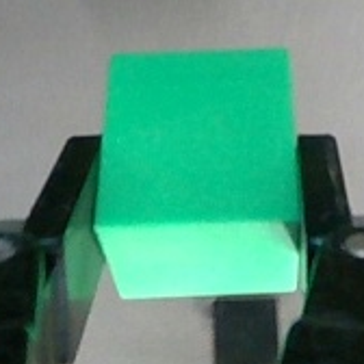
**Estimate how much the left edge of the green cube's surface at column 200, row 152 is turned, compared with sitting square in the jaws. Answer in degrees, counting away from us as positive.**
1

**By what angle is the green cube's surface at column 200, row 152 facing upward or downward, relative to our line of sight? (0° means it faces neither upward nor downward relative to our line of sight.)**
30 deg up

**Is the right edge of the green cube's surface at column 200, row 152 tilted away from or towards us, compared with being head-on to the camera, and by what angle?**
5 deg towards

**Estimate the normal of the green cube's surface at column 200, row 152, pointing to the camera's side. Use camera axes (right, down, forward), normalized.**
x=-0.10, y=-0.47, z=-0.88

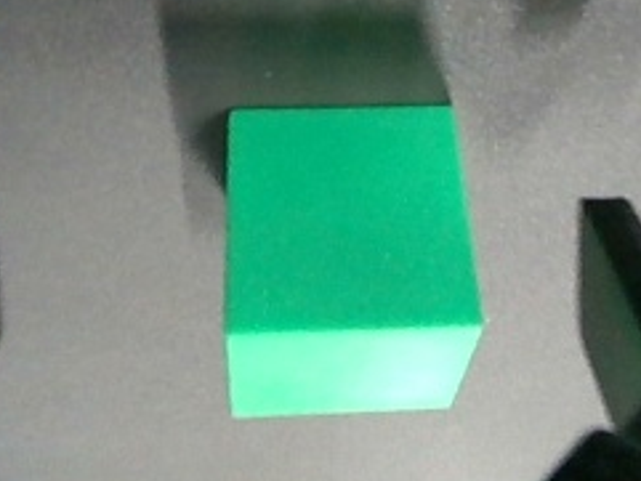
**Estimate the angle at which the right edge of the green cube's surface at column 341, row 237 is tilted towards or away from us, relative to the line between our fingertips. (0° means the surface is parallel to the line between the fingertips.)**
5 deg away

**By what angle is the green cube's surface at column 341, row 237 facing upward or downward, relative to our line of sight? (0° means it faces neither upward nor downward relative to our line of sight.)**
24 deg up

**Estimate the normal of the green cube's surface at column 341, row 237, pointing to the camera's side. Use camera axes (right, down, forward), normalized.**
x=0.04, y=-0.41, z=-0.91

